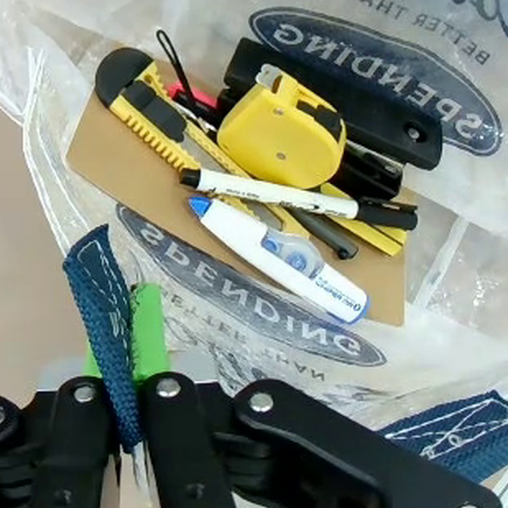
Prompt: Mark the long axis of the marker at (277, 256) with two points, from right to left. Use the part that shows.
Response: (364, 312) and (189, 199)

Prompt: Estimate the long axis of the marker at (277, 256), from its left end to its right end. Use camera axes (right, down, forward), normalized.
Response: [0.81, 0.52, 0.26]

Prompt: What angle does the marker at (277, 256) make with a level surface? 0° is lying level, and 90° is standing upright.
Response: 2 degrees

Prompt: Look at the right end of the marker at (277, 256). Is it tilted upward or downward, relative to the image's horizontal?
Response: down

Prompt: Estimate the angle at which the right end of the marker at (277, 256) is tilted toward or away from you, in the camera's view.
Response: 17 degrees away

